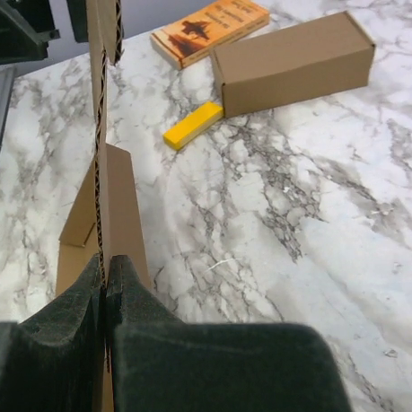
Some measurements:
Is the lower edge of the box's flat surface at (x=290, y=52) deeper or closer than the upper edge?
Closer
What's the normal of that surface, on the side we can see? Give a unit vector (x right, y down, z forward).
(-0.12, -0.58, -0.81)
